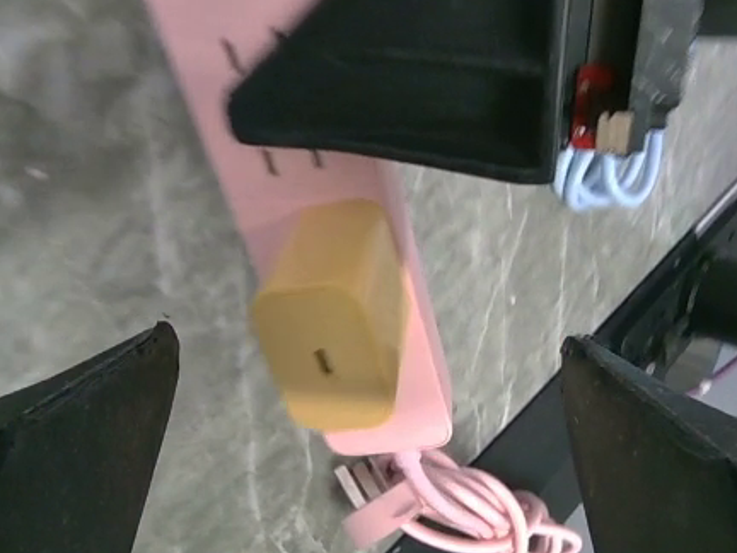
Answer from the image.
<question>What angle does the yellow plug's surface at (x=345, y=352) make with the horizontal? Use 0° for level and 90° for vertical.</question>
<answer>51°</answer>
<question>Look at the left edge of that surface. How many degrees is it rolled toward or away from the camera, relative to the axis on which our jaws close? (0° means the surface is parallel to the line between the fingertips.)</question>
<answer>away from the camera by 10°</answer>
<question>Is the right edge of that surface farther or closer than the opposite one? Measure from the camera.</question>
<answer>closer</answer>
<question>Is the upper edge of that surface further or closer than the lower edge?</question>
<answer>closer</answer>
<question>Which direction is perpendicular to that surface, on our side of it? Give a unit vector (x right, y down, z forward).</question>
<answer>x=-0.22, y=0.46, z=-0.86</answer>
